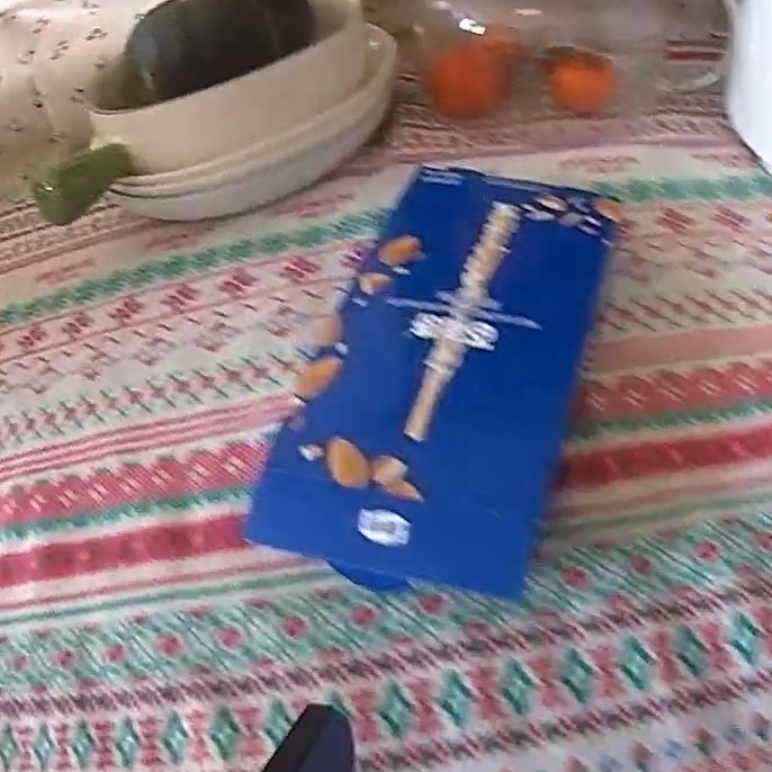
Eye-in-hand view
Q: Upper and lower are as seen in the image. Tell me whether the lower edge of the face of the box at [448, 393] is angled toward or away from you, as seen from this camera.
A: toward
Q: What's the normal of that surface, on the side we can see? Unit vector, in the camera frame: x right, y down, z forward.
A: (-0.13, -0.61, -0.78)
